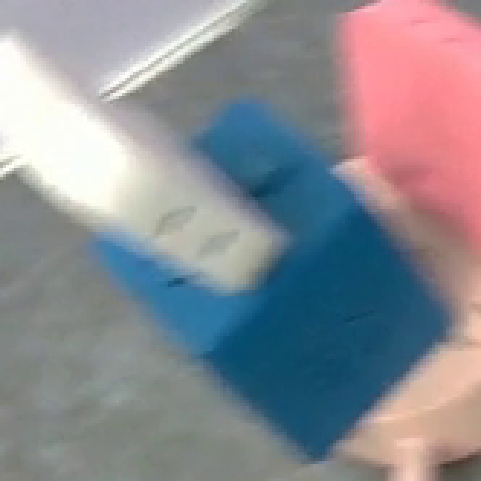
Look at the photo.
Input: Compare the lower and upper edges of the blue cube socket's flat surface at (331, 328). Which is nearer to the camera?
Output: upper
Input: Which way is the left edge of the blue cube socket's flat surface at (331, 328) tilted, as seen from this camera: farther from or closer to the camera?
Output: closer
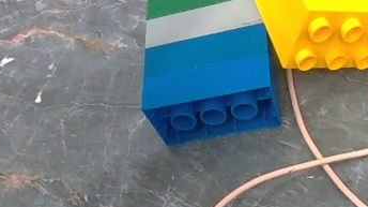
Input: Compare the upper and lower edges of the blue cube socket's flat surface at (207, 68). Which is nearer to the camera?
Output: lower
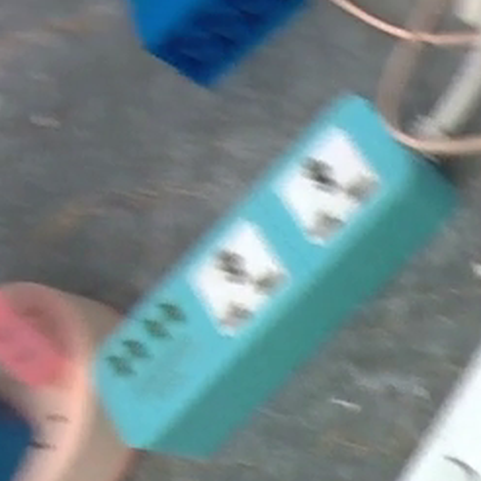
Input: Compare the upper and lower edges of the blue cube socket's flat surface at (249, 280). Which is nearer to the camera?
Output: lower
